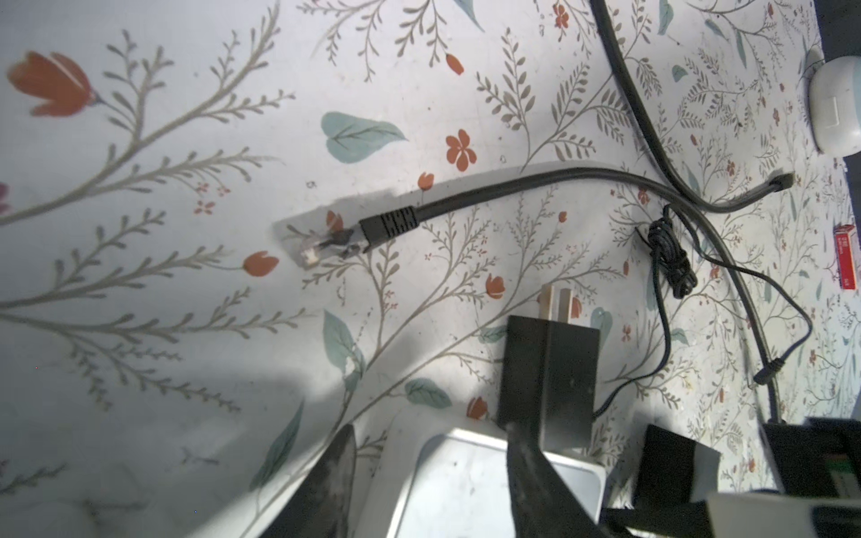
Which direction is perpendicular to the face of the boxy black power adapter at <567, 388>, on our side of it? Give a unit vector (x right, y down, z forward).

x=0.43, y=-0.03, z=-0.90

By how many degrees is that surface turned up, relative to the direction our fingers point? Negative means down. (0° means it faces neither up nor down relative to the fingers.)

29

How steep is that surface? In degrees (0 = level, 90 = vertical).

1°.

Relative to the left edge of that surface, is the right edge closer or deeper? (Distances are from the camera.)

Deeper.

